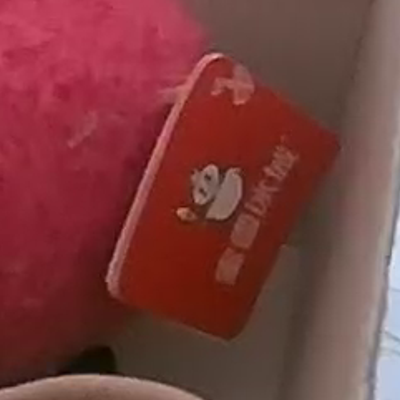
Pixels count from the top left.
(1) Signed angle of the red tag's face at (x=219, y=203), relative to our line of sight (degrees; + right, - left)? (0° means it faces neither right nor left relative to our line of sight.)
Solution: 49
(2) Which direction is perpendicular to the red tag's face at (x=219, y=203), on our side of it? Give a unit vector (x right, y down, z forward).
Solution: (0.71, 0.31, -0.64)
